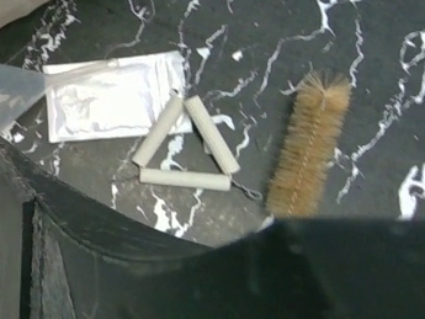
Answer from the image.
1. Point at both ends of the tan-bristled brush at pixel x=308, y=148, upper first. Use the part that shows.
x=328, y=75 and x=289, y=219
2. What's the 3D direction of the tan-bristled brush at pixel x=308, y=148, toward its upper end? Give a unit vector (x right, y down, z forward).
(0.27, -0.96, 0.11)
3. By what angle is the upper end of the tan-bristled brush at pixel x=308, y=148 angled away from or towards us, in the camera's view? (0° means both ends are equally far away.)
away by 10°
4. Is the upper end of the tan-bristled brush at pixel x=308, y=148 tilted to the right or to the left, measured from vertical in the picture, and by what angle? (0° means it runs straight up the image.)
right by 15°
